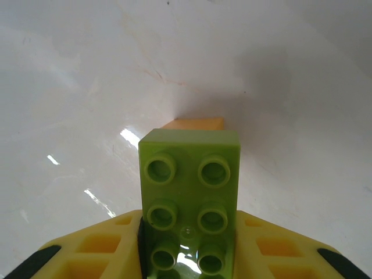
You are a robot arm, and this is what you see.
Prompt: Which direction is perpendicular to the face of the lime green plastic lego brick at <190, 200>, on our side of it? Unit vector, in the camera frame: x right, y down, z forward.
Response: x=-0.11, y=0.23, z=-0.97

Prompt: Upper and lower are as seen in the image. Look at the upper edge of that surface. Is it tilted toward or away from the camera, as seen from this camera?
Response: toward

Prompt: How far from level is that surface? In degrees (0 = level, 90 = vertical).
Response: 10 deg

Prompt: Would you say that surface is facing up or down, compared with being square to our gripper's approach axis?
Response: up

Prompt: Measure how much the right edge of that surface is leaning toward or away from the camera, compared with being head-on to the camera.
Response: 6 deg toward

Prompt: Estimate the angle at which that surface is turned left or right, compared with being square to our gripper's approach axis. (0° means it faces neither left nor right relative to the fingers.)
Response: 6 deg left

